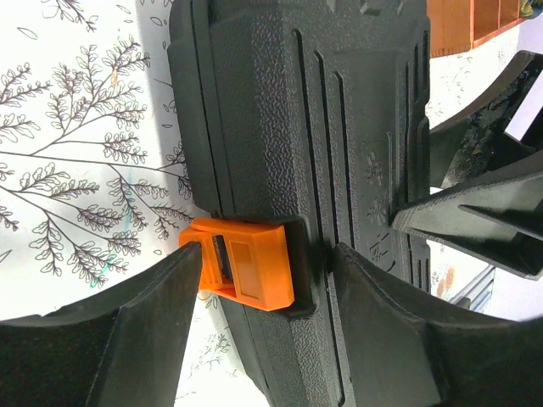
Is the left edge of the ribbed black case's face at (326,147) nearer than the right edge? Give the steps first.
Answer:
Normal (right, down, forward): [0.69, 0.12, -0.71]
Result: Yes.
